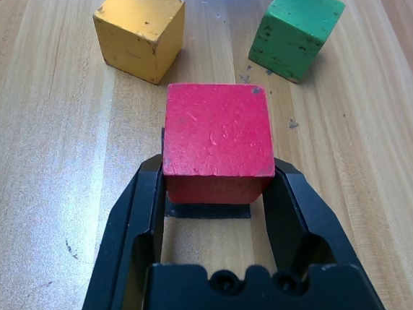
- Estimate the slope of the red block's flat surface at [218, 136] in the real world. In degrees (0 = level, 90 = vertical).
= 4°
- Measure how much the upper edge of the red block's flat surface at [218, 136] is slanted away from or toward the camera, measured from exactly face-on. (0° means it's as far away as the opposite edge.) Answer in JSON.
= {"direction": "away", "degrees": 28}
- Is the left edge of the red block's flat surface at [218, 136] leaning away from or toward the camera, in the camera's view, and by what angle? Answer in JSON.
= {"direction": "toward", "degrees": 7}
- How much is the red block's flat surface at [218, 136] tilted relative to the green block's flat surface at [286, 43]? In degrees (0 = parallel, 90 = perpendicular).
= 88°
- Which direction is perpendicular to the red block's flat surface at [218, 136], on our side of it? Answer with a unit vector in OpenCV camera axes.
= x=0.07, y=-0.40, z=-0.91
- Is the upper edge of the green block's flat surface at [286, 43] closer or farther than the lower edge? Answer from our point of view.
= closer
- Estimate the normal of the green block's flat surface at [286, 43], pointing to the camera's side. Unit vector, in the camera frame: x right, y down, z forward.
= x=-0.48, y=0.77, z=-0.42
